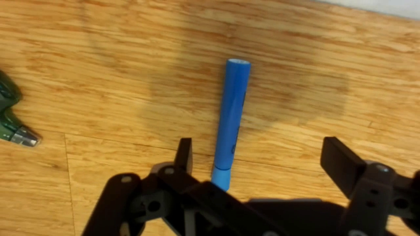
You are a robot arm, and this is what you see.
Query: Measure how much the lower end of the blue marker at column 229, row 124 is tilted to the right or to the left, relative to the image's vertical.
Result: To the left by 9°.
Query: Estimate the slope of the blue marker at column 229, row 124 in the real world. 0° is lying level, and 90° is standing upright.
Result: 2°.
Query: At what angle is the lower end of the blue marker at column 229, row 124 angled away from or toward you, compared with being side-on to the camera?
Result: Away from me by 31°.
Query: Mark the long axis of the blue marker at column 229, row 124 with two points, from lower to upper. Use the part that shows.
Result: column 219, row 189 and column 239, row 59
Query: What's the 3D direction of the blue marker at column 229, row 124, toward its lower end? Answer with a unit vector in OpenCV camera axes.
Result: x=-0.09, y=0.88, z=0.46
